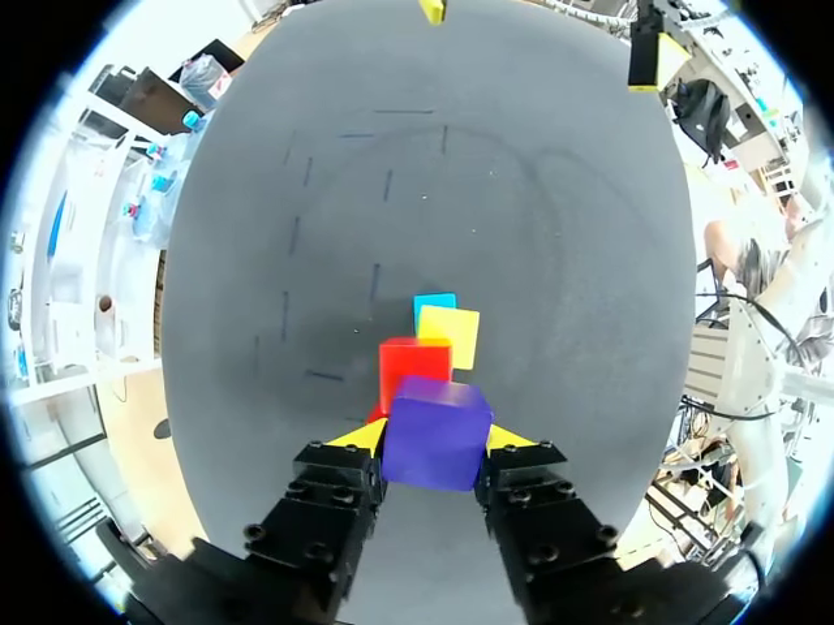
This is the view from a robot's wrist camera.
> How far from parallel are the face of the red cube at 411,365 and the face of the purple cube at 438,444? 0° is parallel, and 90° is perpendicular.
3°.
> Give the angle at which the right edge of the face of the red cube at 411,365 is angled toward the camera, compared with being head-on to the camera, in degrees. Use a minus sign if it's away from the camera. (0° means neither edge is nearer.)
4
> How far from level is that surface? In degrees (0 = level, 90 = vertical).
1°.
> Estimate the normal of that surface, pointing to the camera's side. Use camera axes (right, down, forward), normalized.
(-0.05, 0.03, -1.00)
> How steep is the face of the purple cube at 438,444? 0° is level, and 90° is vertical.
3°.
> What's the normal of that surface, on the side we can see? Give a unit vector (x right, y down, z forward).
(-0.09, 0.00, -1.00)
